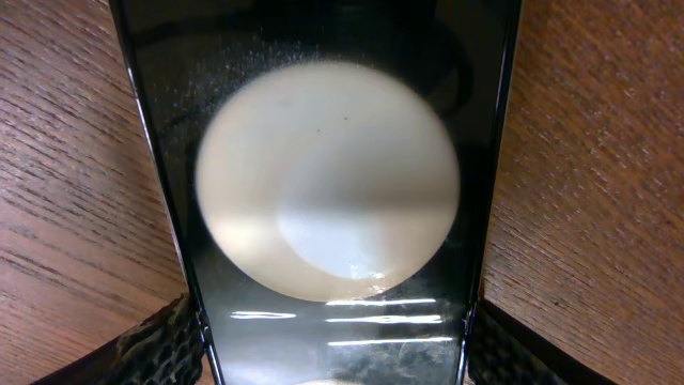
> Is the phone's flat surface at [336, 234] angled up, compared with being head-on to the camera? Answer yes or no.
No
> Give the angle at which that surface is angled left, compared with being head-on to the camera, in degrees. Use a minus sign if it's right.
0
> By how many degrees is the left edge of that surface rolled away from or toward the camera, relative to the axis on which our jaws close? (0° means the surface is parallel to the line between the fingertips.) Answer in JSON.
{"direction": "toward", "degrees": 1}
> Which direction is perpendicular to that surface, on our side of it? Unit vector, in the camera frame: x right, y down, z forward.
(0.01, 0.39, -0.92)
